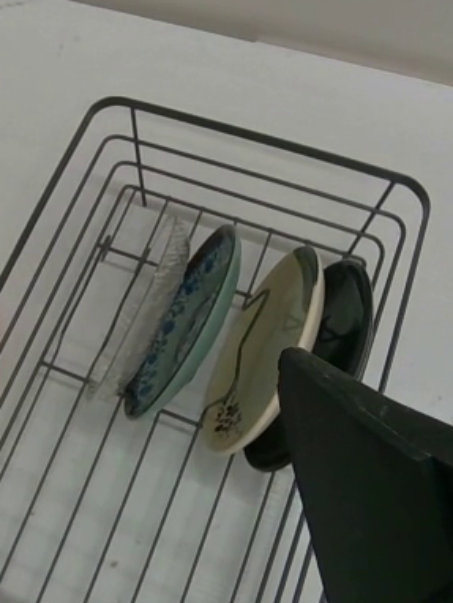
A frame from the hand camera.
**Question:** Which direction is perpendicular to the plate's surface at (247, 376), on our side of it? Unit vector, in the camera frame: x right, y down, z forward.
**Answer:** (-0.88, -0.39, -0.28)

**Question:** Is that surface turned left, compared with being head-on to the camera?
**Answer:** yes

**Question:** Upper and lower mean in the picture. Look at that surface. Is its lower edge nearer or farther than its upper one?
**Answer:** nearer

